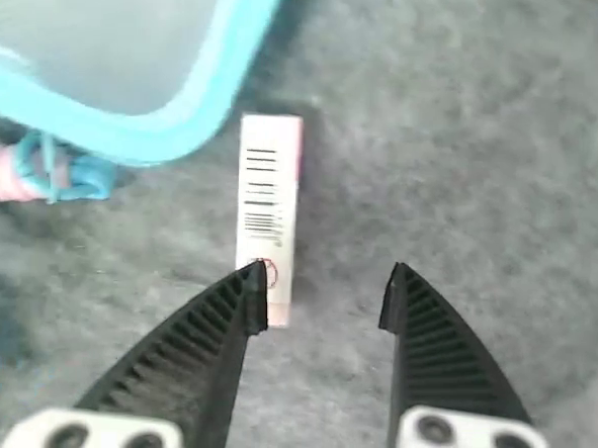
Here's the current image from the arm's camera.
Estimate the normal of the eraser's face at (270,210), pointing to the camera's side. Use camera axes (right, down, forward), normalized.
x=-0.05, y=0.28, z=-0.96
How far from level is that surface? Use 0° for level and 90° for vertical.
6°
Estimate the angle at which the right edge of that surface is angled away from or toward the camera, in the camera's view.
toward by 6°
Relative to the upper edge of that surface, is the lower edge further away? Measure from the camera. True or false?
true
